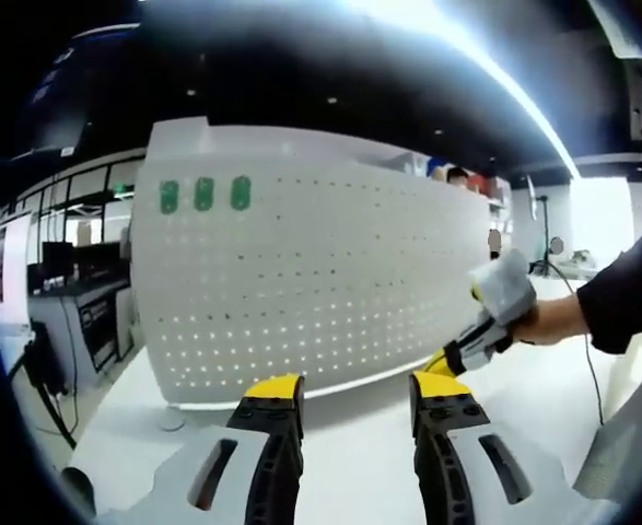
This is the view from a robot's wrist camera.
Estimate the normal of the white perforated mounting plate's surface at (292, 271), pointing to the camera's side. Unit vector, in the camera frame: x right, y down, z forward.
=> x=0.32, y=0.07, z=-0.95
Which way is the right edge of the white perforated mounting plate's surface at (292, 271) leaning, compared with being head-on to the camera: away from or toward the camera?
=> away
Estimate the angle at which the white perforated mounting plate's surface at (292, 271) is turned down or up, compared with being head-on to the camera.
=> down by 6°
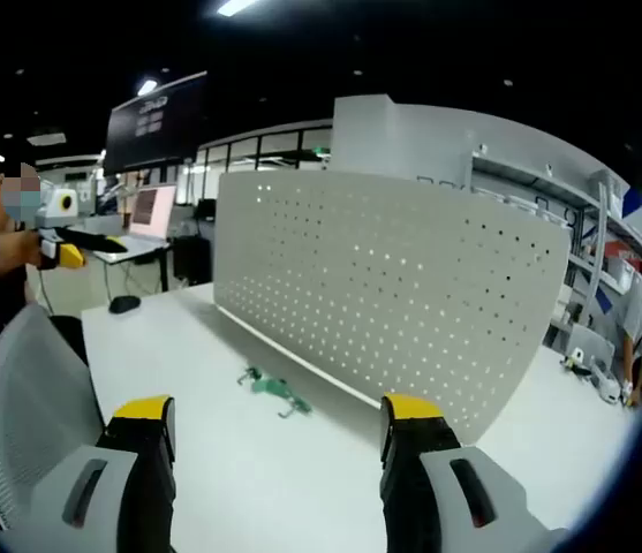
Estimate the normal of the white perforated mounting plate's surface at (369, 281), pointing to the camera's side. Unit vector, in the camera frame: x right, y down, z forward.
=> x=-0.56, y=0.15, z=-0.82
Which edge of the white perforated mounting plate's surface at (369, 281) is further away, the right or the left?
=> left
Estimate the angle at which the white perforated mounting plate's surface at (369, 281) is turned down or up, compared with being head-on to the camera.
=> down by 10°
